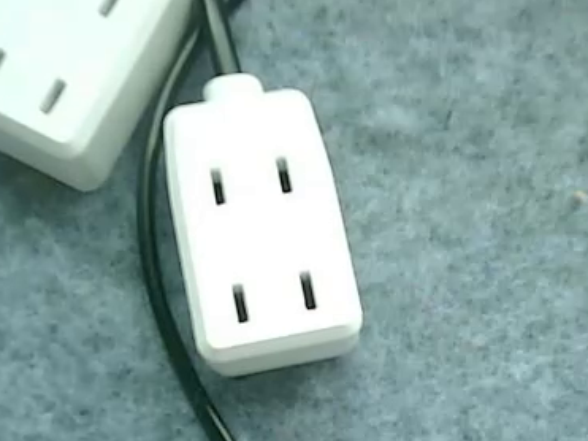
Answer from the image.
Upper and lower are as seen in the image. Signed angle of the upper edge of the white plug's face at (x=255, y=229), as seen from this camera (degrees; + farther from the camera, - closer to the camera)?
22
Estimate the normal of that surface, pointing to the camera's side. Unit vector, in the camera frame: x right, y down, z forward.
[0.01, -0.39, -0.92]
